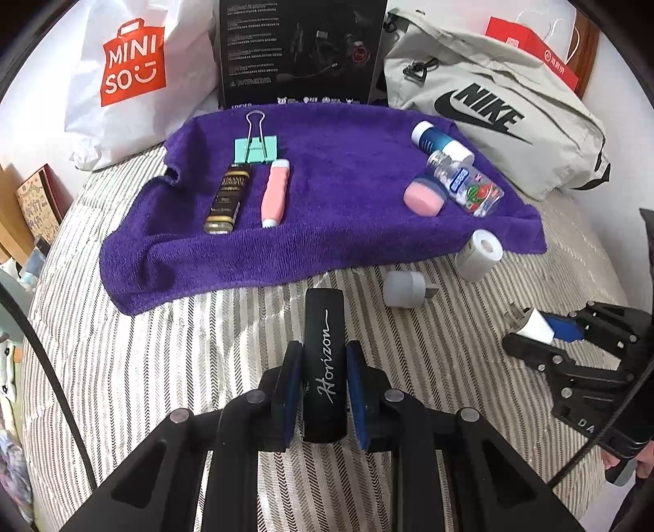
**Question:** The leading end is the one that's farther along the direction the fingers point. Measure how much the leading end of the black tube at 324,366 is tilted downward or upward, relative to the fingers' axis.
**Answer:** Up by 43 deg.

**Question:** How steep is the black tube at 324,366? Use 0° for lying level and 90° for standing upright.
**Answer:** 1 deg.

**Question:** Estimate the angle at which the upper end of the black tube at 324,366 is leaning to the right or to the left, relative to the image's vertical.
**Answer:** 0 deg.

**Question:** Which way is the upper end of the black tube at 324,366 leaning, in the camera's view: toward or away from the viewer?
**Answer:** Away.

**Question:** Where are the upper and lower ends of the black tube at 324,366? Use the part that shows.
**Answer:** 324,288 and 324,443

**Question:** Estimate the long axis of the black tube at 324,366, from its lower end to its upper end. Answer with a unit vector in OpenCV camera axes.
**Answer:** (-0.01, -0.81, 0.58)

